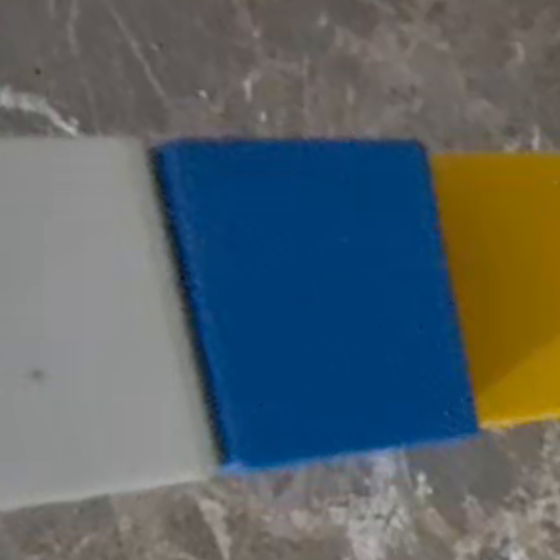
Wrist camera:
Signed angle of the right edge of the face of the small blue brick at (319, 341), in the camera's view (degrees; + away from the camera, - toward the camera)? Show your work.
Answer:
Normal (right, down, forward): x=0.32, y=0.02, z=-0.95
Result: 19
